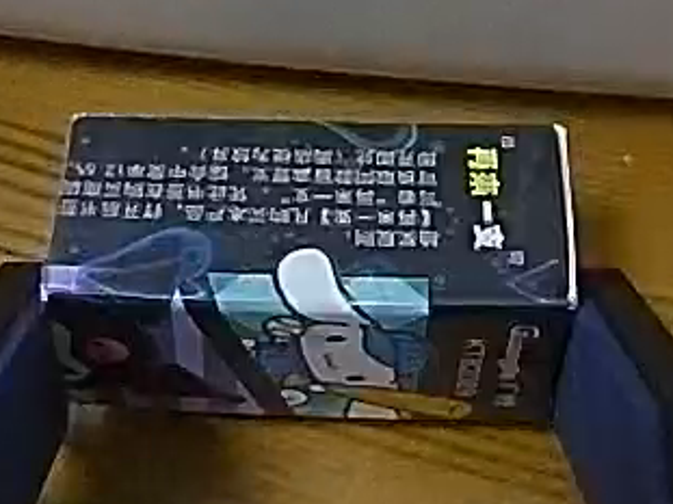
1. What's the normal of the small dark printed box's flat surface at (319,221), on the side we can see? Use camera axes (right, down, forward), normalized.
(0.02, -0.52, -0.85)
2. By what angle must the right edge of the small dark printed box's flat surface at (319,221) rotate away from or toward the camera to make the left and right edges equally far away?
turn it toward the camera by 1°
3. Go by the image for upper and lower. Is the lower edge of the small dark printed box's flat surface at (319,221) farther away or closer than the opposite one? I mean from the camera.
closer
